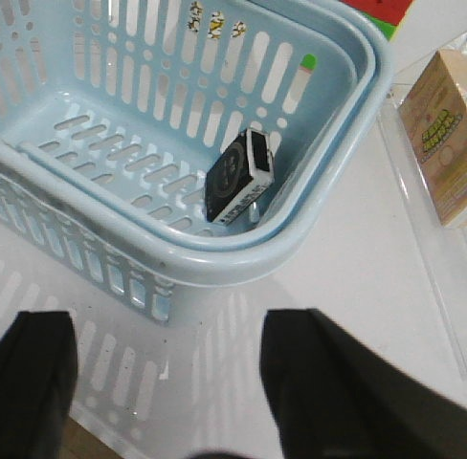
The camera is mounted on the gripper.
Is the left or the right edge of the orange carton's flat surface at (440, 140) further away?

Left

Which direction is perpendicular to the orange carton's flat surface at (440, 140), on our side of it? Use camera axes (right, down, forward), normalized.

[-0.97, -0.04, -0.23]

